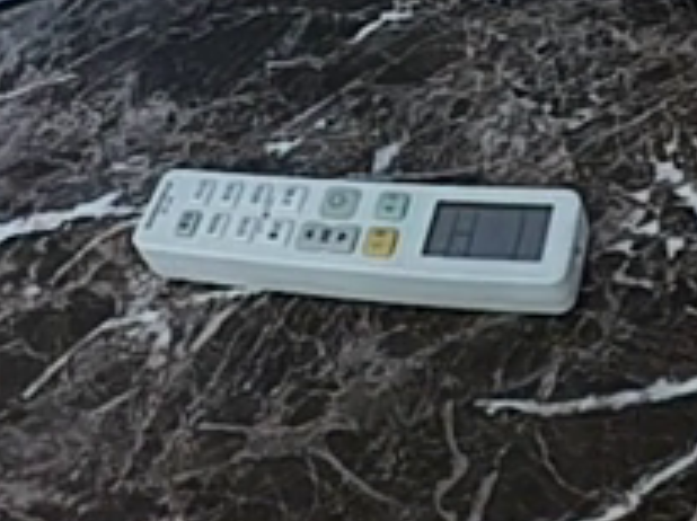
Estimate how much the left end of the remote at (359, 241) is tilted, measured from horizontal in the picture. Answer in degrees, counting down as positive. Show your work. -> Ends: left (135, 216); right (583, 255)
Result: -5
